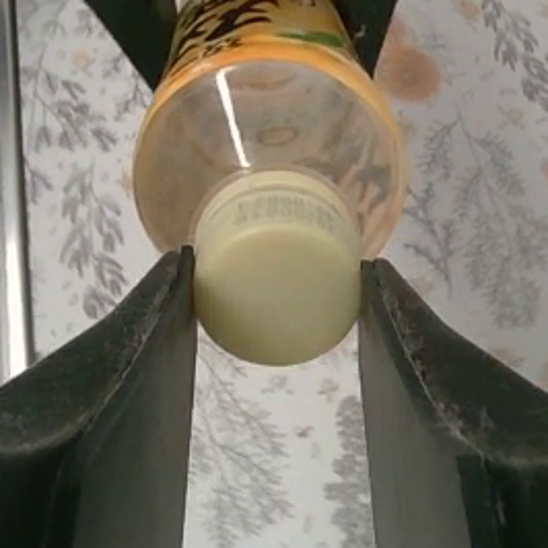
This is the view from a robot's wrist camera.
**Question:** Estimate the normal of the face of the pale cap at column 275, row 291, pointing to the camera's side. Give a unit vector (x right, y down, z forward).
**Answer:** [0.03, 0.45, -0.89]

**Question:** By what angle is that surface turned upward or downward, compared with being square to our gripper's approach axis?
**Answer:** Up by 30 degrees

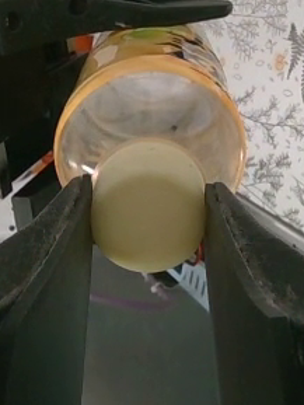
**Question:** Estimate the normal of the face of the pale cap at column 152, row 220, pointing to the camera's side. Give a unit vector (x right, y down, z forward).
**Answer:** [0.02, 0.34, -0.94]

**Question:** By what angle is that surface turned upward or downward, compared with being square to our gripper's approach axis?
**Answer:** Up by 38 degrees

